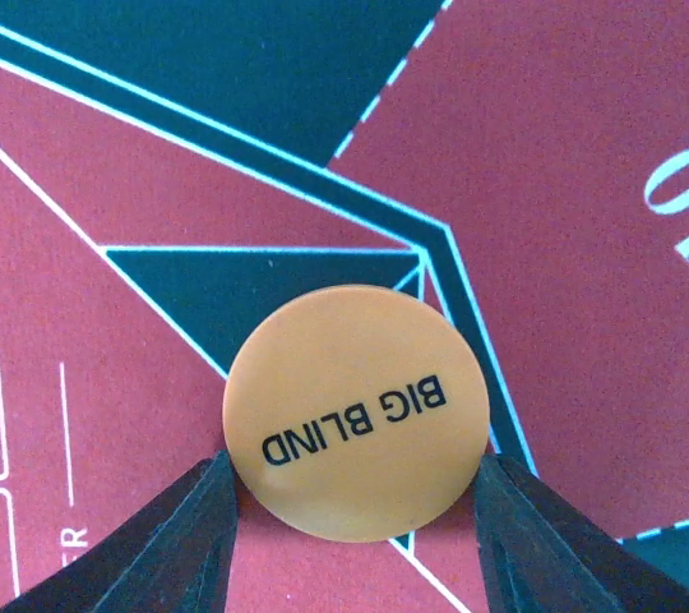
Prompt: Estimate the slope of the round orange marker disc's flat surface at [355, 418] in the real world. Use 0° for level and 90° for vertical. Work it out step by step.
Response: Normal (right, down, forward): [-0.02, 0.14, -0.99]
Up: [-0.01, 0.13, -0.99]
Result: 0 degrees.

